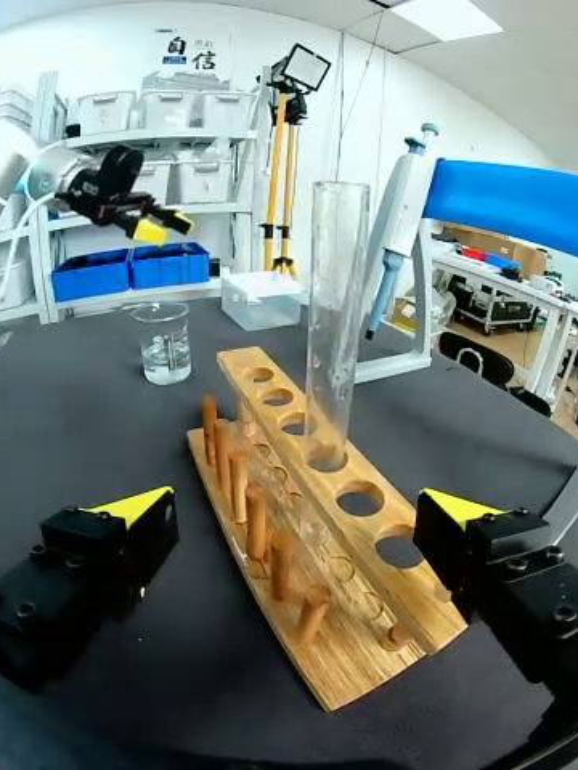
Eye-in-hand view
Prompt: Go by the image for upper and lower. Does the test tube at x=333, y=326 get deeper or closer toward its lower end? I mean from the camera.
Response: deeper

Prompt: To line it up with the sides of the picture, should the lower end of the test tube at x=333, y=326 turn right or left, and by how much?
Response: turn it 4 degrees right

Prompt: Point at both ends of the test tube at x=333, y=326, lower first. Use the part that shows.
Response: x=322, y=470 and x=340, y=182

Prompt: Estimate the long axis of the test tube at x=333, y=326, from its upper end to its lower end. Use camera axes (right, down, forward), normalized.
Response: (-0.01, 0.87, 0.49)

